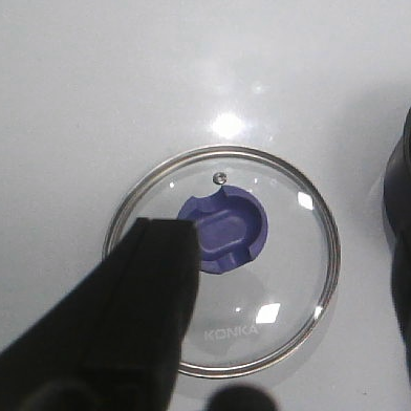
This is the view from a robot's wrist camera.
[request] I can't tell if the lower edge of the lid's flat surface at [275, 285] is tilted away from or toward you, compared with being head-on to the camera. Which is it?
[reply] toward me
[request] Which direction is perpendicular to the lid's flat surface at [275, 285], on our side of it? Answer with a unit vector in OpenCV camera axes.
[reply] (-0.06, -0.36, -0.93)
